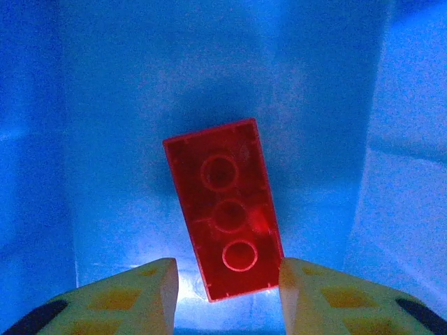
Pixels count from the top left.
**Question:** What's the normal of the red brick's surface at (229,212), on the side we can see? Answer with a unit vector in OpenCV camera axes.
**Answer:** [0.02, 0.18, -0.98]

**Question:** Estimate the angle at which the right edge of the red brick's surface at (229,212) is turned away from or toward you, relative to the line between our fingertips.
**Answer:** away from me by 2°

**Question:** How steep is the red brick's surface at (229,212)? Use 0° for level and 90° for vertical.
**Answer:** 1°

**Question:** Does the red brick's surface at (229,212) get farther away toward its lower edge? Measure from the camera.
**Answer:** yes

